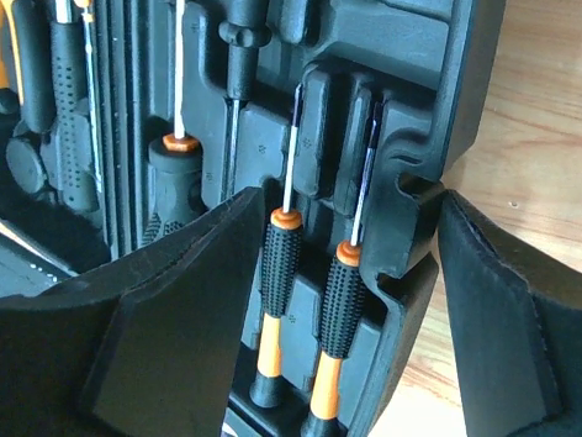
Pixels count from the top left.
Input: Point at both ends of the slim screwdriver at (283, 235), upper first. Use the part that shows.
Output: (300, 84) and (263, 407)
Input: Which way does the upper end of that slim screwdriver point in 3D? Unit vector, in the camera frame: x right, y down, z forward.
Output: (0.09, -0.86, -0.50)
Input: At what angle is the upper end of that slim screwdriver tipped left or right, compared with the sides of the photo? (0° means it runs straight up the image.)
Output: Right by 6 deg.
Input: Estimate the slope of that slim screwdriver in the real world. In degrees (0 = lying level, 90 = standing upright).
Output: 3 deg.
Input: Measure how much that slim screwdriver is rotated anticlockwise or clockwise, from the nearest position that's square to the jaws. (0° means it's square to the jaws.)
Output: Clockwise by 10 deg.
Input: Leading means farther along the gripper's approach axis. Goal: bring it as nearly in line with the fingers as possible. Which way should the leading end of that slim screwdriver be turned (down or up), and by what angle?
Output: Turn it down by 60 deg.
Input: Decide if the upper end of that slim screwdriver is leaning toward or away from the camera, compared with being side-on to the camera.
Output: Toward the camera.
